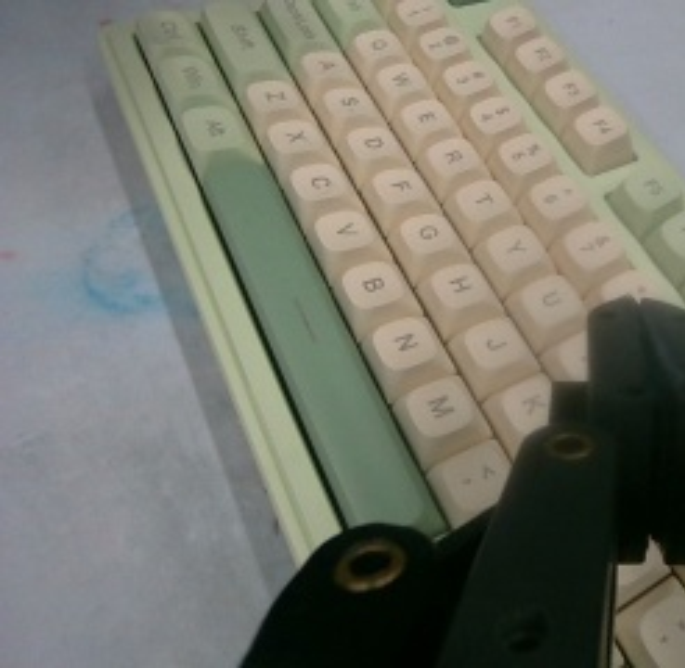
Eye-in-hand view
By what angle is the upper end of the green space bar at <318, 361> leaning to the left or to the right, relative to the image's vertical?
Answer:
25 deg left
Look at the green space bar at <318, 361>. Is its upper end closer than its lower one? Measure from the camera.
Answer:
No
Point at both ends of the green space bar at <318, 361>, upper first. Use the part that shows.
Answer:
<223, 154> and <406, 551>
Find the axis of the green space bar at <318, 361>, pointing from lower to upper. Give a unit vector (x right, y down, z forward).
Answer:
[-0.35, -0.77, 0.54]
